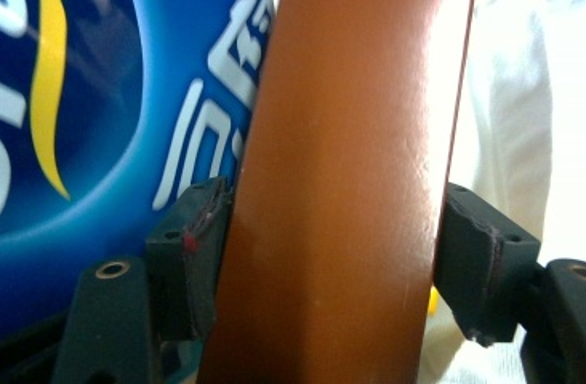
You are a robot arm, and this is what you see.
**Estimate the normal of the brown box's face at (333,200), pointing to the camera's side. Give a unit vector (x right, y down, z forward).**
(-0.12, -0.15, -0.98)

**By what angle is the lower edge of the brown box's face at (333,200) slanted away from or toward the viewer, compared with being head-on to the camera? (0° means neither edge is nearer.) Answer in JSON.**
{"direction": "toward", "degrees": 7}

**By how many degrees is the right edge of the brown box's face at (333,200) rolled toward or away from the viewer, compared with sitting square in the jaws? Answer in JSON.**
{"direction": "toward", "degrees": 7}

